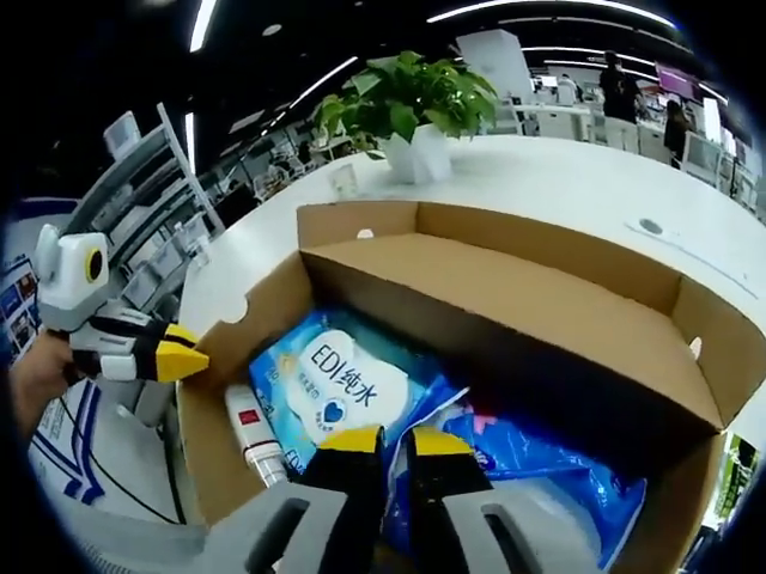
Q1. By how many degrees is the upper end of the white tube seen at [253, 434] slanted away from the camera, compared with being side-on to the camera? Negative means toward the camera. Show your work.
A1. Ends: upper [233, 384]; lower [278, 482]
Axis, lower to upper (right, down, forward): (-0.64, -0.30, 0.71)
Result: 43

